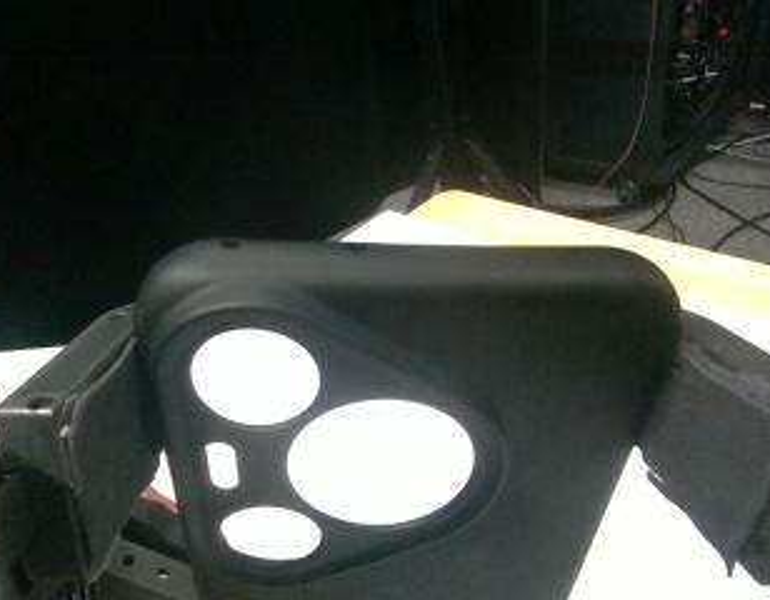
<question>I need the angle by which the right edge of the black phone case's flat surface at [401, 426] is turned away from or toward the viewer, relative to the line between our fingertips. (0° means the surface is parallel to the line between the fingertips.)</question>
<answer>away by 2°</answer>
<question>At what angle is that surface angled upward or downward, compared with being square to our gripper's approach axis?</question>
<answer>down by 6°</answer>
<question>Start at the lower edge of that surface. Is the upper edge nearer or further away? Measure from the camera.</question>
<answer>nearer</answer>
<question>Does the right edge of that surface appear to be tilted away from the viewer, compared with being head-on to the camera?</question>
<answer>yes</answer>
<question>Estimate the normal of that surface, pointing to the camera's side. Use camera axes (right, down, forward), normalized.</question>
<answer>[0.11, 0.41, -0.91]</answer>
